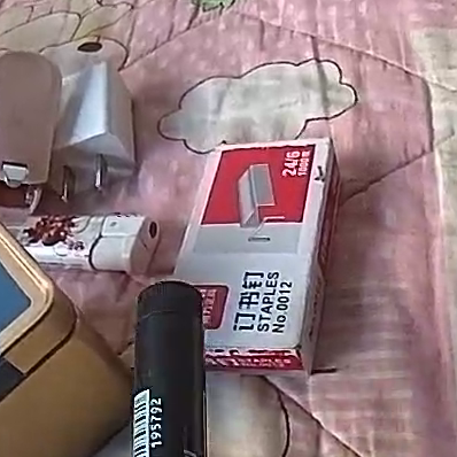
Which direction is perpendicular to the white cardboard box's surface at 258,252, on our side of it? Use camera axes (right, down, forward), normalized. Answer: (-0.27, -0.62, -0.73)
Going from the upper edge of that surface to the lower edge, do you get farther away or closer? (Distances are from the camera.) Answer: Closer
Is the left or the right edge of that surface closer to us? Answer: The right edge
